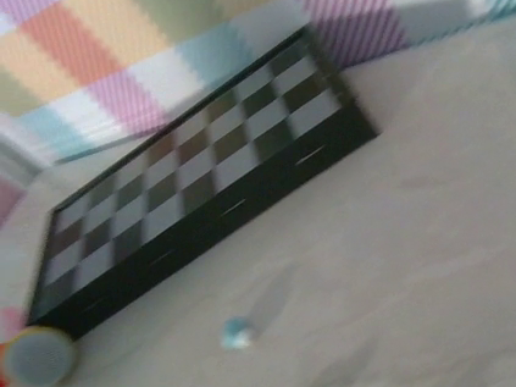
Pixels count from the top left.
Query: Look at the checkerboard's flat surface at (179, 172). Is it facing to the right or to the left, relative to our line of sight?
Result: left
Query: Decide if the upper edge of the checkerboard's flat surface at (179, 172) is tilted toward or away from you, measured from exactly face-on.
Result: away
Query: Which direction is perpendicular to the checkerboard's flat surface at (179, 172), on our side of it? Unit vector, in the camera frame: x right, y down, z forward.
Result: x=-0.59, y=-0.63, z=-0.51
